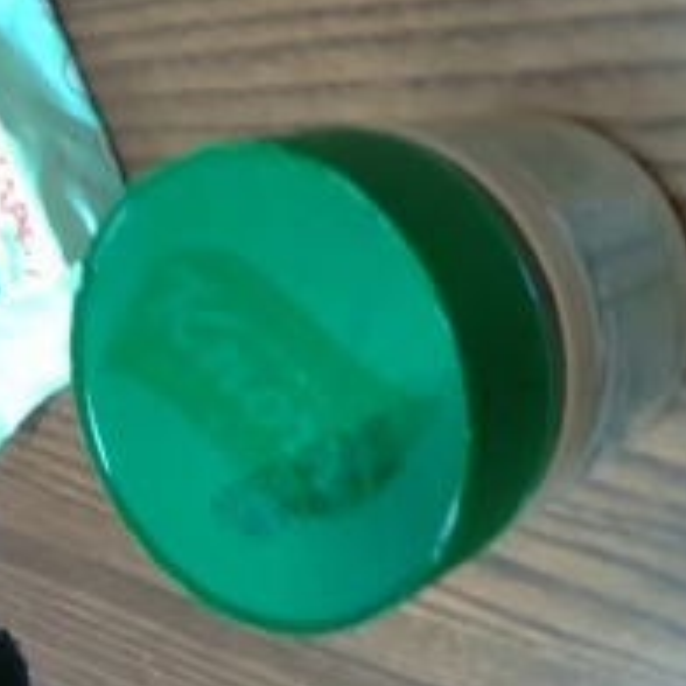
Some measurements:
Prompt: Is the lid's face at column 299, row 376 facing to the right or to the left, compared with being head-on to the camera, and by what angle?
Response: 39° left

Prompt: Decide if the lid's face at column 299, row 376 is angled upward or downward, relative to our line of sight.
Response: down

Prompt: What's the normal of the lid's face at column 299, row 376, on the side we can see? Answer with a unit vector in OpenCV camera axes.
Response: x=-0.58, y=0.18, z=-0.79

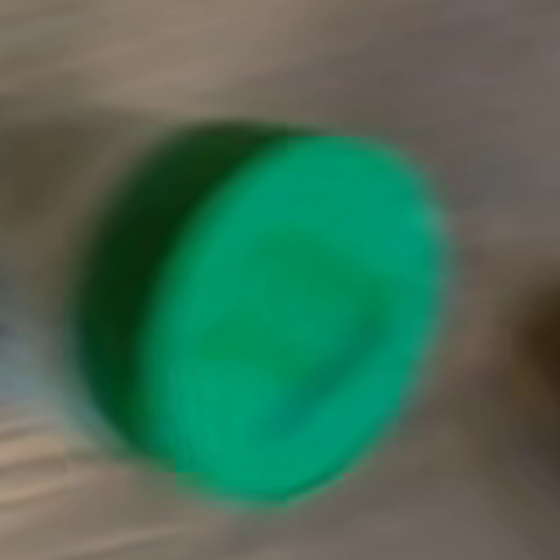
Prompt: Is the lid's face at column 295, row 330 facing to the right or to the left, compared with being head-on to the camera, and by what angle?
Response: 53° right

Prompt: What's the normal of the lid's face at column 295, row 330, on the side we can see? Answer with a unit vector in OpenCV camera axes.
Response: x=0.78, y=0.18, z=-0.60

